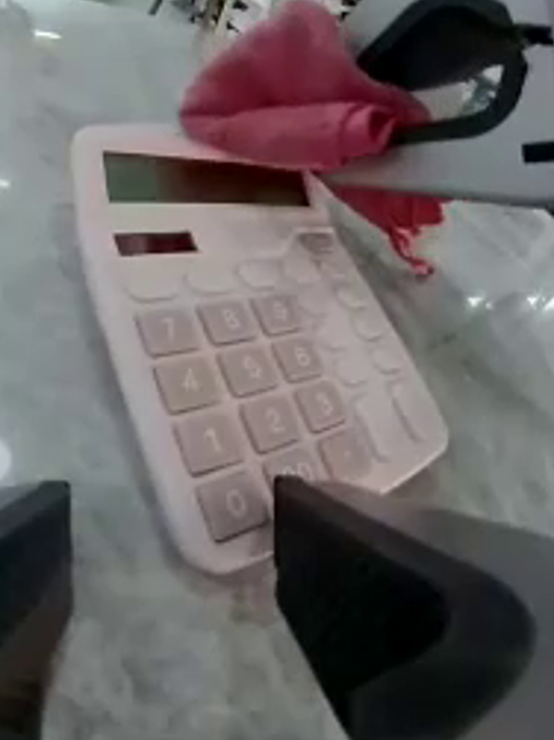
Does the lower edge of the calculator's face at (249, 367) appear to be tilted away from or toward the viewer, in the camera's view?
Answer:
toward
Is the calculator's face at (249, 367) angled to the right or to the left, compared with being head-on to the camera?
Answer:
right
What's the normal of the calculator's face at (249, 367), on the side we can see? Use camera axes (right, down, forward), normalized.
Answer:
(0.53, -0.41, -0.74)
